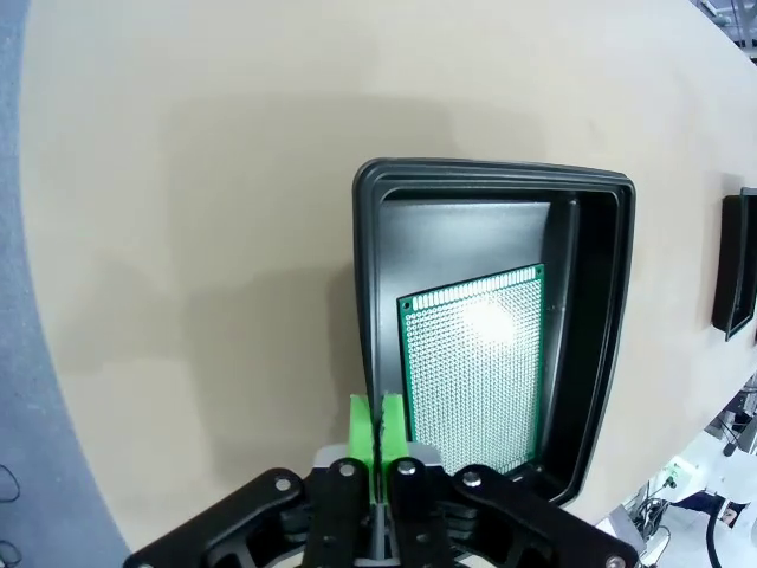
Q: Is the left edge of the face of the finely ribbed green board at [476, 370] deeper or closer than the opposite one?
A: closer
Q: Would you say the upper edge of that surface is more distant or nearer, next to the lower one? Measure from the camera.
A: nearer
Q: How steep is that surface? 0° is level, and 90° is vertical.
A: 2 degrees
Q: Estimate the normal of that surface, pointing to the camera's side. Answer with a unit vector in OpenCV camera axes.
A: x=0.40, y=0.20, z=-0.89
